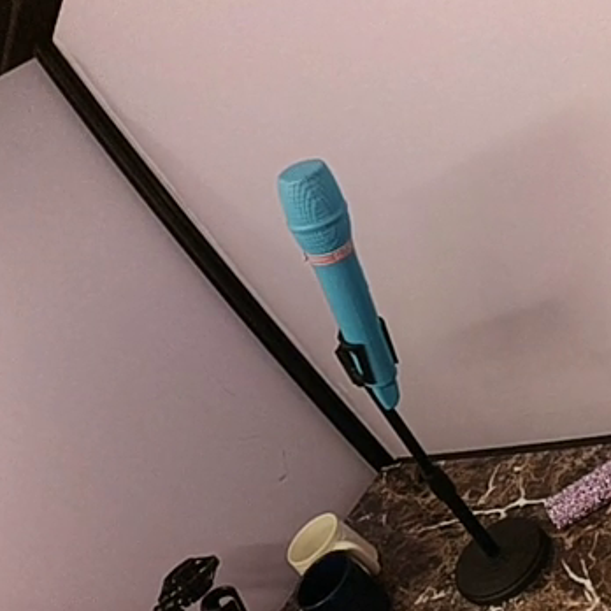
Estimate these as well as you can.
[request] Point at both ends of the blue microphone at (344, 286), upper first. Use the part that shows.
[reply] (299, 162) and (390, 410)
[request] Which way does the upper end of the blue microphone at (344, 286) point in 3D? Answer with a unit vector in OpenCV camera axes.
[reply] (-0.33, -0.77, -0.54)
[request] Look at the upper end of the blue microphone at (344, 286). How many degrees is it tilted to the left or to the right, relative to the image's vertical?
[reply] To the left by 20°
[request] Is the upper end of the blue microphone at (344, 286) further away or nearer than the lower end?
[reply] Nearer
